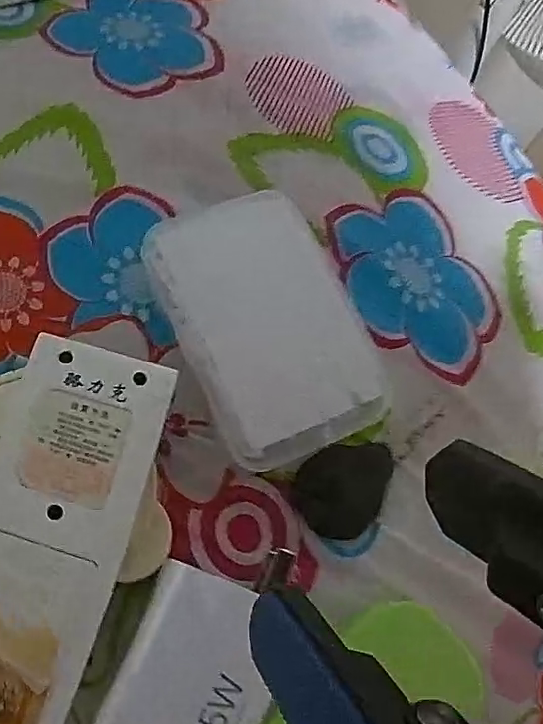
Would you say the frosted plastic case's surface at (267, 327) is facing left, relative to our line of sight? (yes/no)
no
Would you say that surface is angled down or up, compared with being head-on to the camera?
up
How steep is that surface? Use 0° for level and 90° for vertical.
3 degrees
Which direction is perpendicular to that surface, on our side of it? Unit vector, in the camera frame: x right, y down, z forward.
x=0.24, y=-0.32, z=-0.91
